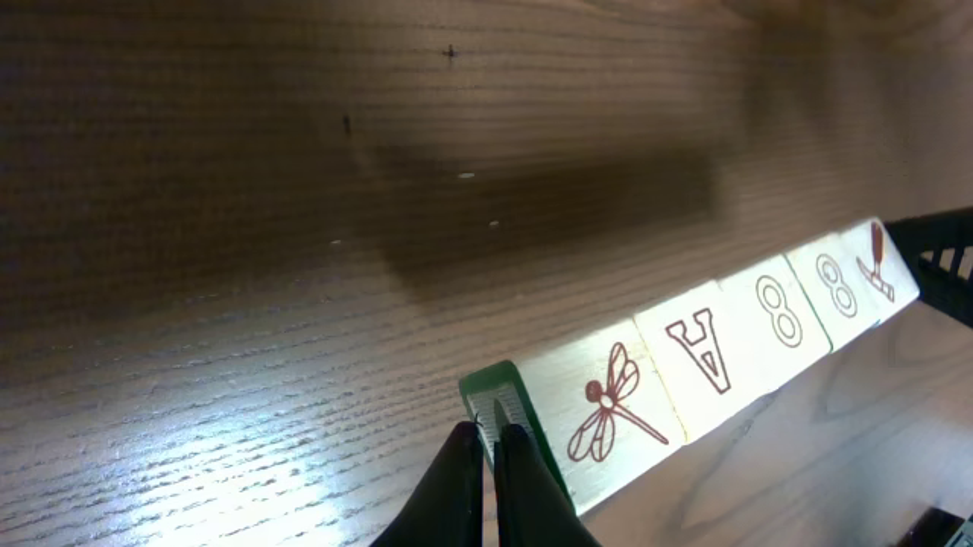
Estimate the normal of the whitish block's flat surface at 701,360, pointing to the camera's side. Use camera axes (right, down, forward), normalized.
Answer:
[0.40, -0.29, -0.87]
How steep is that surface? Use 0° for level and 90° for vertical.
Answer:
24 degrees
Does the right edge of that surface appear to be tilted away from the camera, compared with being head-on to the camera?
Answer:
yes
